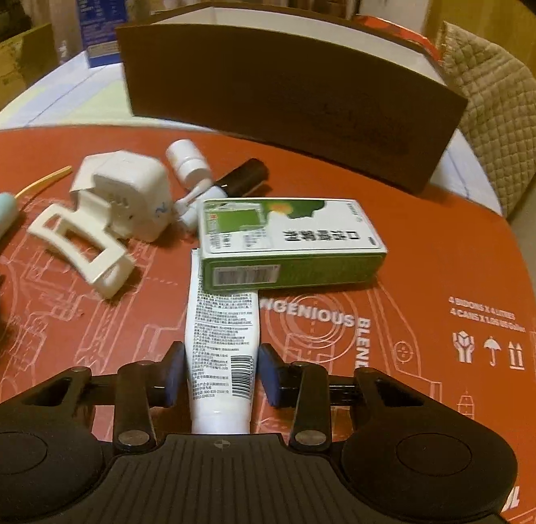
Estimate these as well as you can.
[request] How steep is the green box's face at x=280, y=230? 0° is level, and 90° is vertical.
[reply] 8 degrees
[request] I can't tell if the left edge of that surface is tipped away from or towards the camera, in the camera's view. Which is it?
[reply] towards
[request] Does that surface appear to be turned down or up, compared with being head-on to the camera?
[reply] up
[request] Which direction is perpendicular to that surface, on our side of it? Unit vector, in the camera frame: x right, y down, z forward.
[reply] (0.14, -0.67, -0.73)
